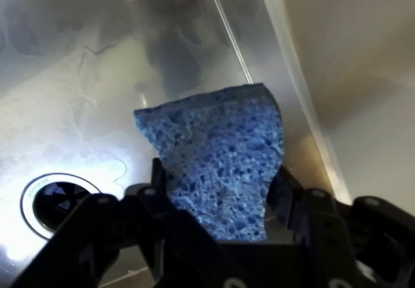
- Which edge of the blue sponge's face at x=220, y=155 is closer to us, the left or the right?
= left
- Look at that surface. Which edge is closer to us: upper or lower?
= upper
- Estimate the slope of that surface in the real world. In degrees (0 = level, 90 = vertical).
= 4°
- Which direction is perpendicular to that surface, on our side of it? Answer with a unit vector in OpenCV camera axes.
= x=0.09, y=0.48, z=-0.87
